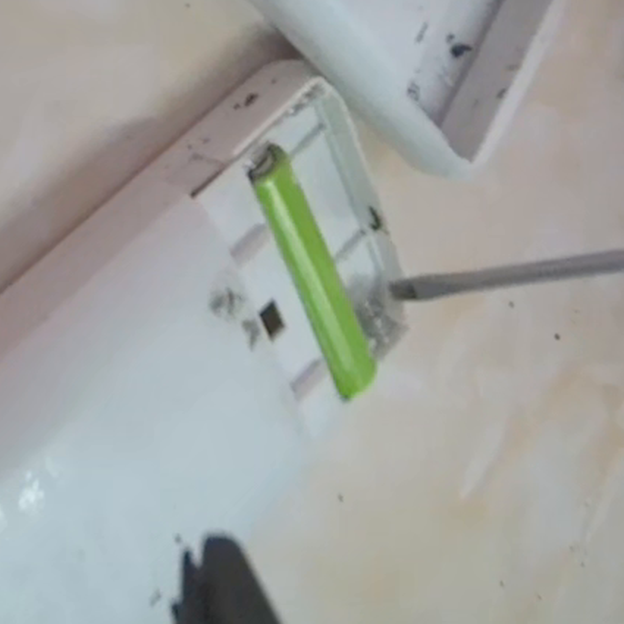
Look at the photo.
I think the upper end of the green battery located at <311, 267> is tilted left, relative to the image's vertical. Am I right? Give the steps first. Ends: upper <259, 150>; lower <366, 392>
Result: Yes
